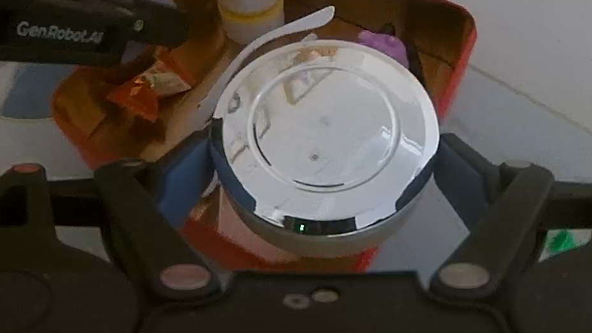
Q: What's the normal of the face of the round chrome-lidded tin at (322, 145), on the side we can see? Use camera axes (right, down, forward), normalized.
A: (-0.03, -0.43, -0.90)
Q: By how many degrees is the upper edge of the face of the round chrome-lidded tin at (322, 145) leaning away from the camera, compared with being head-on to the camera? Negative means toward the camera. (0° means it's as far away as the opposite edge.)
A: 28
